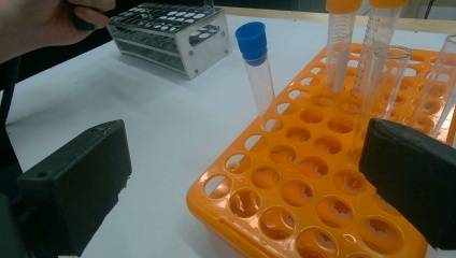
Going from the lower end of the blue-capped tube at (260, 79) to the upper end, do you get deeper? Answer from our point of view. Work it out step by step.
Ends: upper (247, 24); lower (272, 131)
Axis, lower to upper (right, down, forward): [-0.28, -0.55, -0.78]
Result: no
